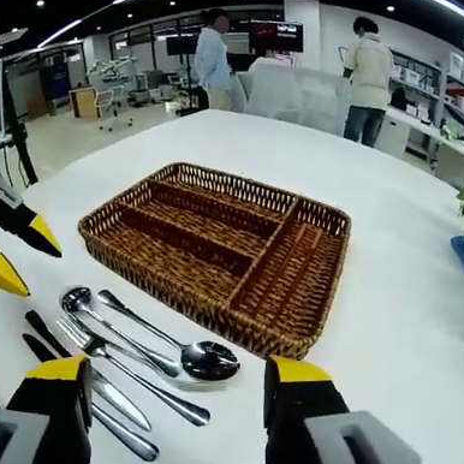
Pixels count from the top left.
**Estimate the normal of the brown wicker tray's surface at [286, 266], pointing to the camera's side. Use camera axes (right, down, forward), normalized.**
(0.05, -0.77, -0.64)

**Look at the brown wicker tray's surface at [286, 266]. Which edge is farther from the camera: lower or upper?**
upper

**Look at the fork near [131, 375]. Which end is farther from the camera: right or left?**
left

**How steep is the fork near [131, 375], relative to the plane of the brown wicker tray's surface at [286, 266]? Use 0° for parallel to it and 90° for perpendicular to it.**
0 degrees

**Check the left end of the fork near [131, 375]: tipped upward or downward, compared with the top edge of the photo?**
up

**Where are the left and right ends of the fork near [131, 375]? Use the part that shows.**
[59, 320] and [209, 420]

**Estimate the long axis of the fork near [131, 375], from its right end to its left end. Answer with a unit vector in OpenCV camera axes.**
(-0.92, -0.29, 0.27)

